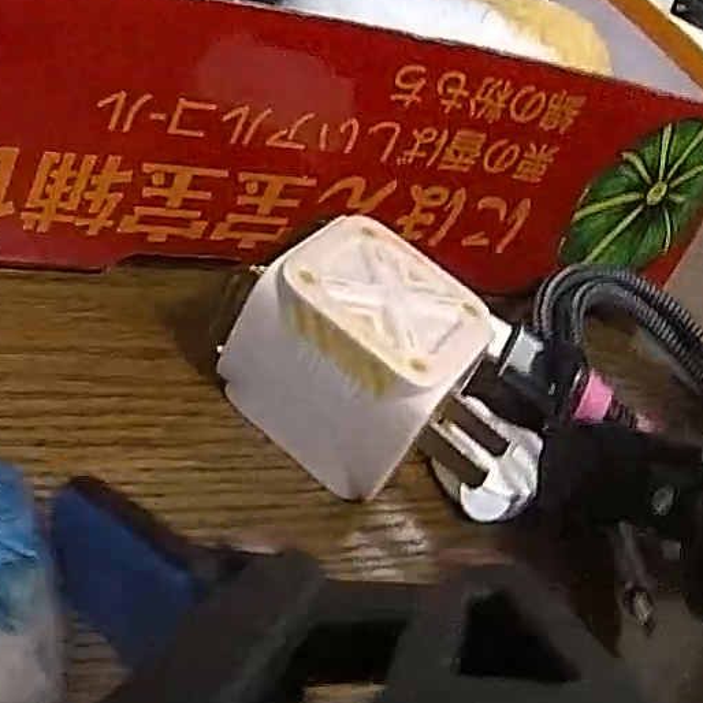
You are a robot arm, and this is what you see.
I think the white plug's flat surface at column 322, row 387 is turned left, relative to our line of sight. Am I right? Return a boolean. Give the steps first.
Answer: Normal (right, down, forward): x=-0.47, y=0.36, z=-0.80
Result: True
